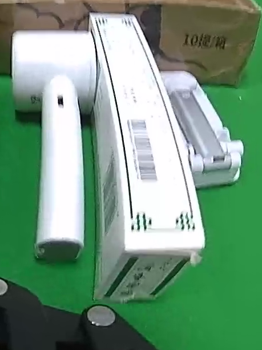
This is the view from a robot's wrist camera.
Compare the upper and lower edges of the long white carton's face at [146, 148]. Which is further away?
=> Upper.
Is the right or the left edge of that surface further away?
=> Right.
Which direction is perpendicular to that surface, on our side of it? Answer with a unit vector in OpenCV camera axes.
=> (0.17, -0.61, -0.77)
